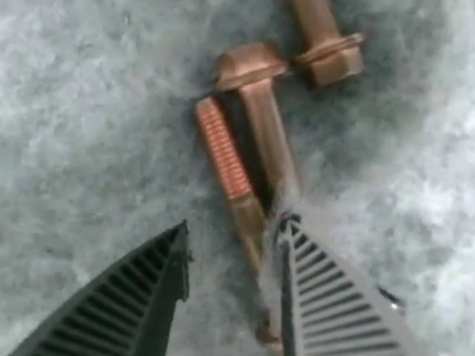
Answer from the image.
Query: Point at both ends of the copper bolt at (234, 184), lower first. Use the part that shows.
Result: (266, 271) and (203, 99)
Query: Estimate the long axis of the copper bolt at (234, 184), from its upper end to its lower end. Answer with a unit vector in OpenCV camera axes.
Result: [0.34, 0.93, 0.12]
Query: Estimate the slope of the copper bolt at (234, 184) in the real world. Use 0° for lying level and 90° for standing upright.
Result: 0 degrees
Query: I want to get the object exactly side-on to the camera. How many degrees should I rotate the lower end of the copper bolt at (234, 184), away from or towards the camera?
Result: turn it 8 degrees towards the camera
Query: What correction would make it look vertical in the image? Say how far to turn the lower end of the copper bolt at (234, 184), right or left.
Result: turn it 20 degrees left
